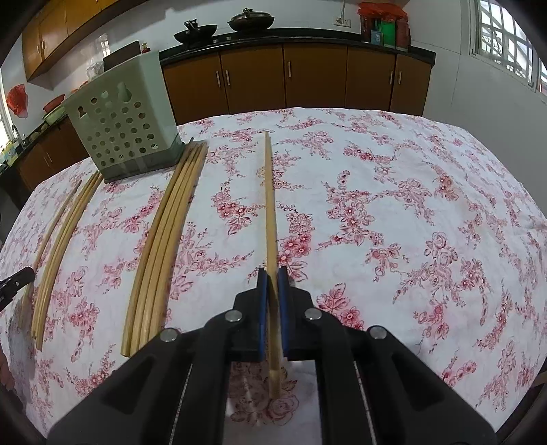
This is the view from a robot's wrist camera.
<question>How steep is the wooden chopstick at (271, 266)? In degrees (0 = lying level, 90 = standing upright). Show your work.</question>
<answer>Ends: upper (267, 131); lower (276, 398)
Axis, lower to upper (right, down, forward): x=-0.03, y=-0.75, z=0.66
Up: x=-0.06, y=-0.65, z=-0.76
Result: 1 deg</answer>
